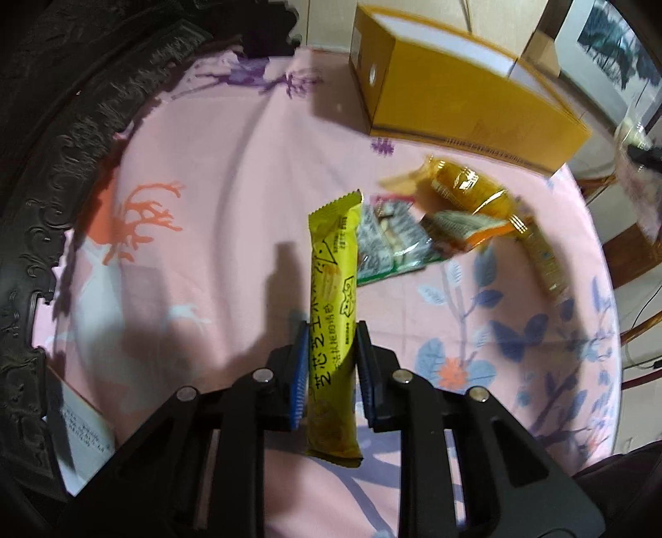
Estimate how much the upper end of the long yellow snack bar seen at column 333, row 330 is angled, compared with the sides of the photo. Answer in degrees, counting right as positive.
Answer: 1
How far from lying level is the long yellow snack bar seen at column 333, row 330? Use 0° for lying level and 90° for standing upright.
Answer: 8 degrees.
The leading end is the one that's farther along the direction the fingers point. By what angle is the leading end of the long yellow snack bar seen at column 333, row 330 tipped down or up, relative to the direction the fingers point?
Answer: Up by 60 degrees.
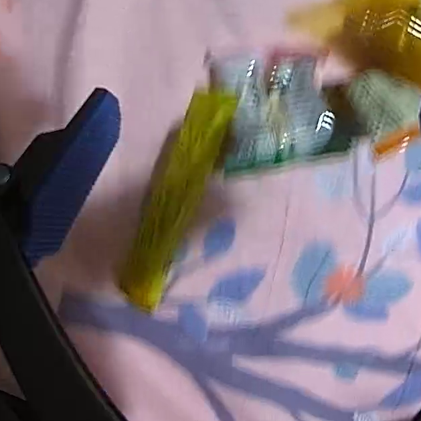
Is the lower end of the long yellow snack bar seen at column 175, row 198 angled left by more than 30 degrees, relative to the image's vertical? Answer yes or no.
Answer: No.
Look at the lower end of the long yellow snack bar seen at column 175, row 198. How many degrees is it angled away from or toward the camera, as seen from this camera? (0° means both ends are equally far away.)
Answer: Away by 5 degrees.
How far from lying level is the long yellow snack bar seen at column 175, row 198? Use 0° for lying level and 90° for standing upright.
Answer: 2 degrees.
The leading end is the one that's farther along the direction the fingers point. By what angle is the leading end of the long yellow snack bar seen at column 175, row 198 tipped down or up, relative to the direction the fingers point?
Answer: Up by 44 degrees.
